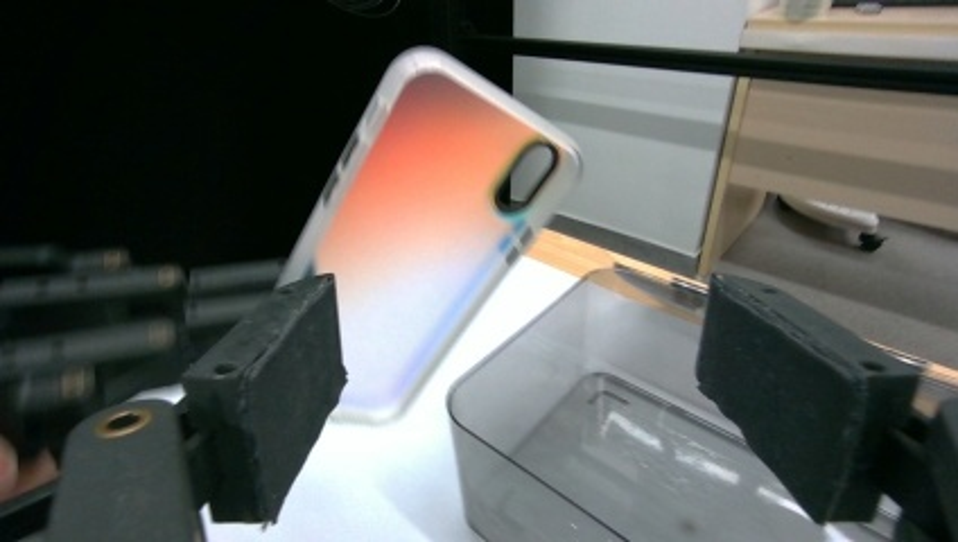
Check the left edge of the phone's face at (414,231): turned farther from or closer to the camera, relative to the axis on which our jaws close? Closer
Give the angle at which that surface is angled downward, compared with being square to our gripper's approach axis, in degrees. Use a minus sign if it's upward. 15
